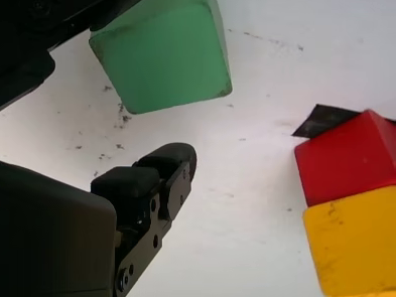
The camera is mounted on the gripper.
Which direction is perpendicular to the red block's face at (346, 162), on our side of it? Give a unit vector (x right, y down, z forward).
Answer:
[-0.71, -0.47, -0.52]
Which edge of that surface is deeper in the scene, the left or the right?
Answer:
The left edge.
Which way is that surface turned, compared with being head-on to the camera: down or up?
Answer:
Up.
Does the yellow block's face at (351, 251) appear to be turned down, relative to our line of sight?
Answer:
No.
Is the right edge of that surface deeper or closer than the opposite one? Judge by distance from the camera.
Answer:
Closer.
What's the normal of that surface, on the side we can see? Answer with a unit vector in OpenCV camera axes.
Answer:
[-0.62, -0.47, -0.63]
